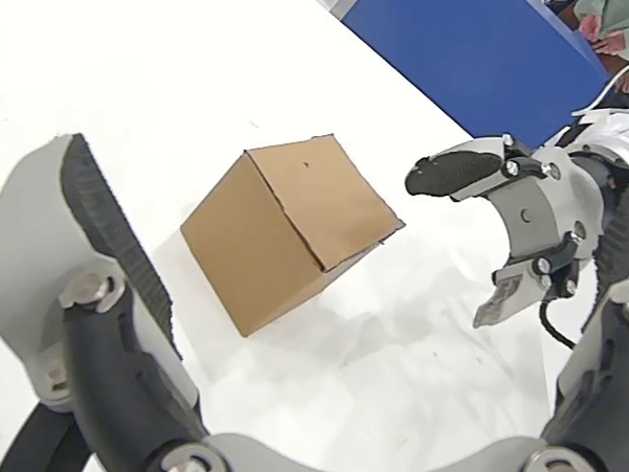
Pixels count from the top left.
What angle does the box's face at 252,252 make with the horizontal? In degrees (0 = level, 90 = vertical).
85°
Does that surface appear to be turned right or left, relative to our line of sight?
left
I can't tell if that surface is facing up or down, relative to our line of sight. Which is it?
down
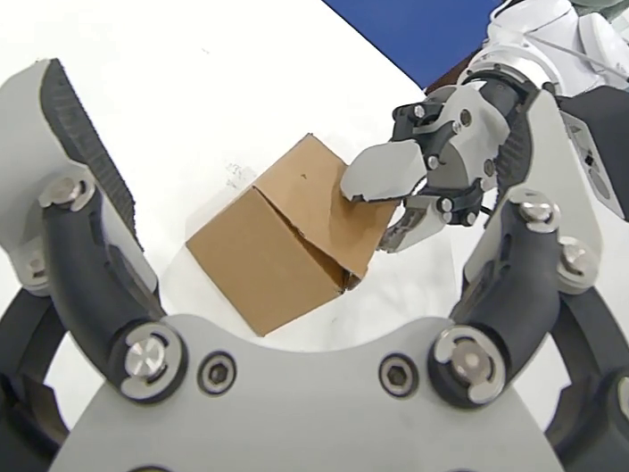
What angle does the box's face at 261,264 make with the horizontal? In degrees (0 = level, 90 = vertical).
86°
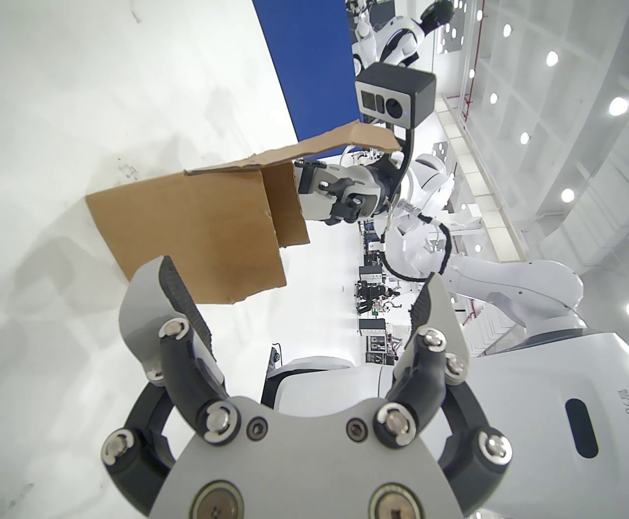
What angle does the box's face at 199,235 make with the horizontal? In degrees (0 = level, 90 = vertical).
72°
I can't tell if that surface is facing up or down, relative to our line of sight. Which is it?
down
